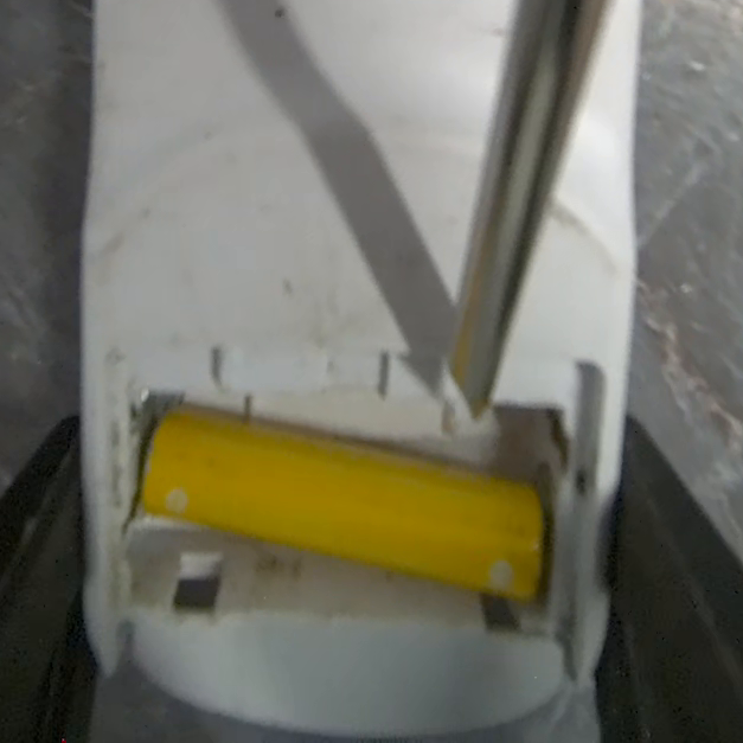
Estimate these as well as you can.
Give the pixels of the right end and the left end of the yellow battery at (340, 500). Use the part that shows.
(544, 553) and (147, 449)
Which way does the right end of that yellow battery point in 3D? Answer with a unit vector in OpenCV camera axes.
[0.97, 0.21, 0.08]
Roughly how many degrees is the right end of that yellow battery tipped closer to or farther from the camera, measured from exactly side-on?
farther from the camera by 4 degrees
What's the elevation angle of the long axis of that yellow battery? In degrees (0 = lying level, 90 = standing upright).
4 degrees
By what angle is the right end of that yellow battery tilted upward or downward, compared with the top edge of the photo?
downward by 15 degrees
